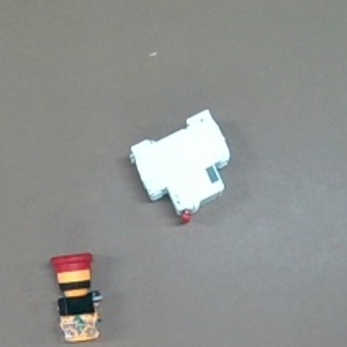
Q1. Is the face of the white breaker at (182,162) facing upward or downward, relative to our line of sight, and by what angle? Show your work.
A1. Normal (right, down, forward): (-0.01, -0.18, -0.98)
Result: up by 11 degrees

